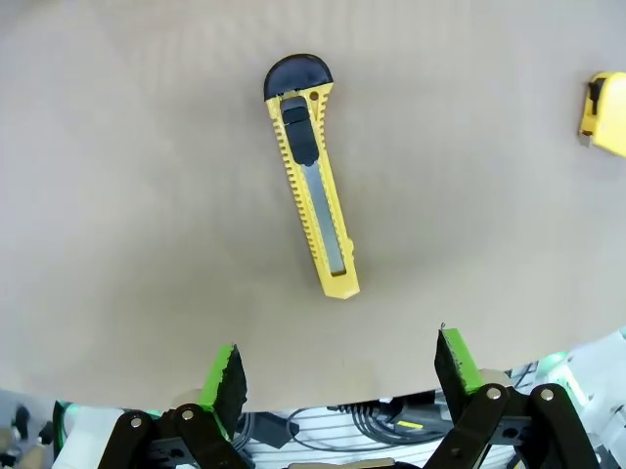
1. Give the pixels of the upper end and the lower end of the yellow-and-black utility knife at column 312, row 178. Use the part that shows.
column 283, row 57 and column 340, row 299
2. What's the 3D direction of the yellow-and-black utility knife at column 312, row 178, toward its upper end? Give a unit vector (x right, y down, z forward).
x=-0.22, y=-0.90, z=-0.38
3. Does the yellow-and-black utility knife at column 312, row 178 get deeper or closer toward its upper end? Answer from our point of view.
closer
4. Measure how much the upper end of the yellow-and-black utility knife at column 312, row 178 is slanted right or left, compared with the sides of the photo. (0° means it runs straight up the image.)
left by 13°
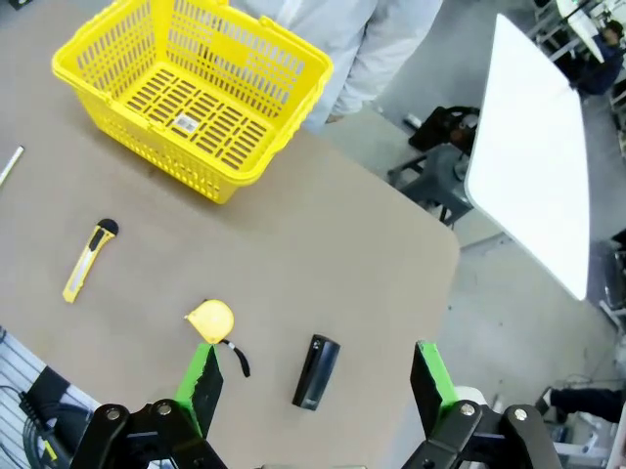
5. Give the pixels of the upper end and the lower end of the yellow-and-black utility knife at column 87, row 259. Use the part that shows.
column 110, row 218 and column 66, row 300
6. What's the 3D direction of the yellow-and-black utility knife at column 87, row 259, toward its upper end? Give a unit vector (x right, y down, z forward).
x=0.40, y=-0.84, z=0.37
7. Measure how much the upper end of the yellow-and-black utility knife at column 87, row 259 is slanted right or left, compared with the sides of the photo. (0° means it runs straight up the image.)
right by 29°
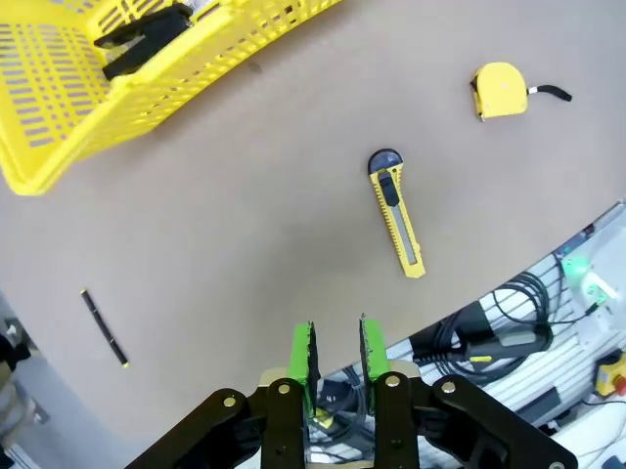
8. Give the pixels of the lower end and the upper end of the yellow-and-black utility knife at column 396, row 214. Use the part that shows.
column 414, row 278 and column 376, row 151
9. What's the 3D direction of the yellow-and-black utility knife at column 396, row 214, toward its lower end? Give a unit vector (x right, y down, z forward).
x=0.35, y=0.89, z=0.28
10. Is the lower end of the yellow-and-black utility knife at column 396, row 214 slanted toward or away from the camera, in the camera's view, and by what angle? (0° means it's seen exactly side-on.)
away by 19°
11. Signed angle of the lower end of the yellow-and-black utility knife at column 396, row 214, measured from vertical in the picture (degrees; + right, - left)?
17
